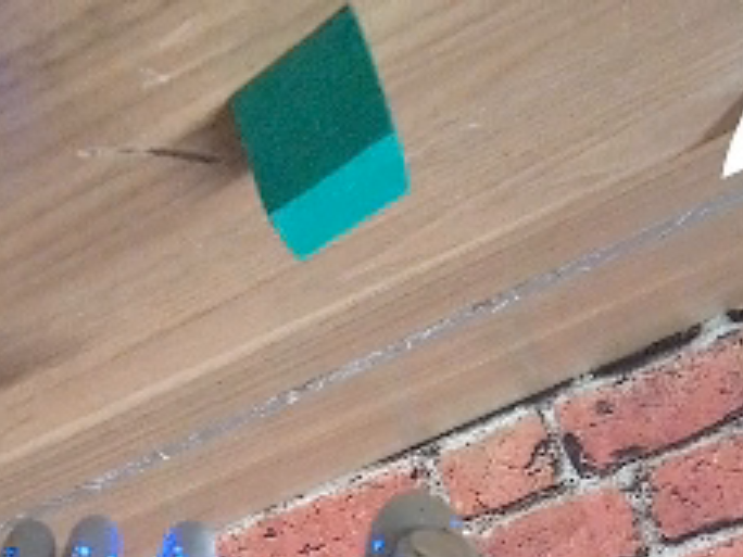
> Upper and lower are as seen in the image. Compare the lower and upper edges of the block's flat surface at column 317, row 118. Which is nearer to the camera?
lower
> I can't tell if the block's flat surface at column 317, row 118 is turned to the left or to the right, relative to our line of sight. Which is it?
left
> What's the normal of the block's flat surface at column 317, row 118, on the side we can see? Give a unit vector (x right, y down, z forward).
x=-0.07, y=-0.27, z=-0.96
